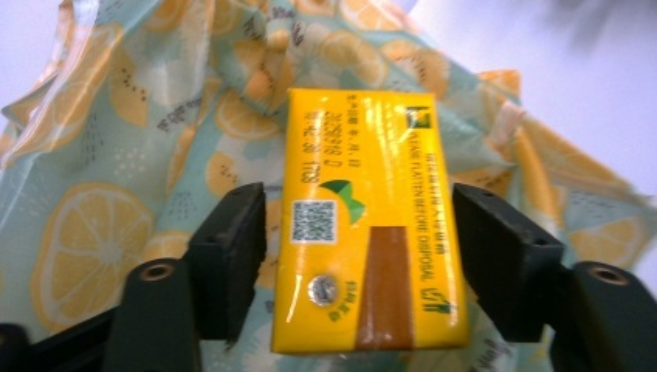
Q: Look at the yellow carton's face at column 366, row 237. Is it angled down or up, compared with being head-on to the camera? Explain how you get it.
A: Normal (right, down, forward): [0.05, -0.38, -0.92]
Result: Up.
